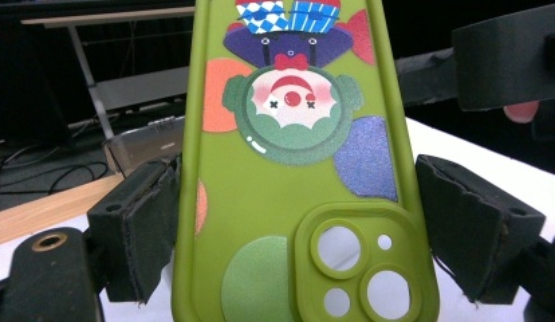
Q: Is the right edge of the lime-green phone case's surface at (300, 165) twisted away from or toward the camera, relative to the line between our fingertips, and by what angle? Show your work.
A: Normal (right, down, forward): [0.03, -0.34, -0.94]
Line between the fingertips: [1.00, 0.00, 0.02]
Result: away from the camera by 1°
